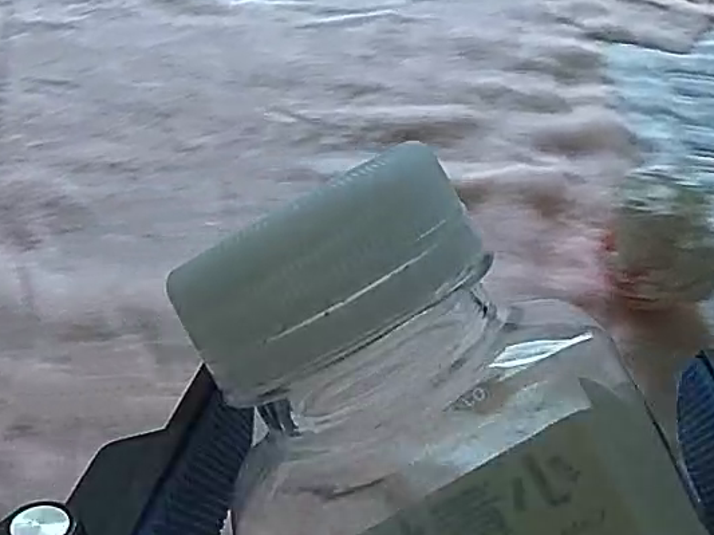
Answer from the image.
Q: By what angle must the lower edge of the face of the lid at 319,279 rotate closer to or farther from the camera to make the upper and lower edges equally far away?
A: turn it farther from the camera by 2 degrees
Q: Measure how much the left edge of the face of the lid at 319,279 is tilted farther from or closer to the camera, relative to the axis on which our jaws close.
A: closer by 6 degrees
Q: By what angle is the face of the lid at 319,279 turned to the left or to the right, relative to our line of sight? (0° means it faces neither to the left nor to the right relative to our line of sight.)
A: left by 3 degrees
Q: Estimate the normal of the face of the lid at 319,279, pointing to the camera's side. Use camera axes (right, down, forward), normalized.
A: x=-0.01, y=-0.06, z=-1.00
